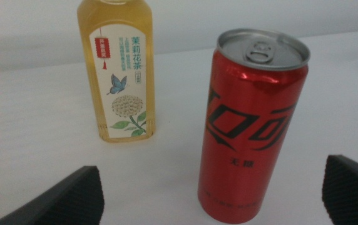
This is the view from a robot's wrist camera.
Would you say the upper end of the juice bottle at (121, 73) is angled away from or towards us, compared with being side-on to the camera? towards us
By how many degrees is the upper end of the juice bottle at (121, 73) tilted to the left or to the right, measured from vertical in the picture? to the left by 6 degrees
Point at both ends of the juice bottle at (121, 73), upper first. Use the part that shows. (113, 0) and (127, 141)
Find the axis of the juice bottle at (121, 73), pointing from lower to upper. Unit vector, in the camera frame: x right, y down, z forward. x=0.03, y=-0.81, z=-0.58
